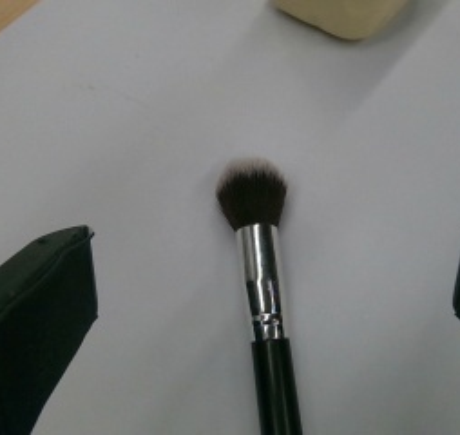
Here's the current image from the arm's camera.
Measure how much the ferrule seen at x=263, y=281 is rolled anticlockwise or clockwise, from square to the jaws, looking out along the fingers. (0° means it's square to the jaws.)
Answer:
9 deg anticlockwise
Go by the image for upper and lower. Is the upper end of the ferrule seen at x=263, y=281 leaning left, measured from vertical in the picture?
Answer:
Yes
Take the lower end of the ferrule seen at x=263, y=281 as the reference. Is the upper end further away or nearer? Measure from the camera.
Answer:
Further away
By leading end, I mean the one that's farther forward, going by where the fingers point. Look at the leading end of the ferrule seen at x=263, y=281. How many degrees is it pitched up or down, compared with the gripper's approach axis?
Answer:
53 deg up
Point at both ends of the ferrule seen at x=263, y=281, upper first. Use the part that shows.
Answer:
x=254, y=224 and x=271, y=339
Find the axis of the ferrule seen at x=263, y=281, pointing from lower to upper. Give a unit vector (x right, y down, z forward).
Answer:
[-0.12, -0.94, 0.33]
